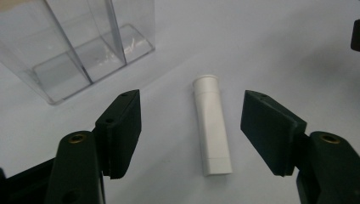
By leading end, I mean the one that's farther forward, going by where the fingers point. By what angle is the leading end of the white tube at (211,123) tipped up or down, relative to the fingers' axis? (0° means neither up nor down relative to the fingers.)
up by 47 degrees
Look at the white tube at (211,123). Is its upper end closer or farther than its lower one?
farther
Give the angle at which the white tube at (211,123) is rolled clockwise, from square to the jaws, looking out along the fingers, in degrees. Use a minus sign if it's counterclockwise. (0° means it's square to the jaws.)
-5
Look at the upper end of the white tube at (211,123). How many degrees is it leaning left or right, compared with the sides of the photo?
left by 8 degrees
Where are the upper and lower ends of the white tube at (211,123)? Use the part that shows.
(204,75) and (218,174)
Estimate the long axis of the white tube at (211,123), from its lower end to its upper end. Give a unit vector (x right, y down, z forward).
[-0.06, -0.90, 0.43]
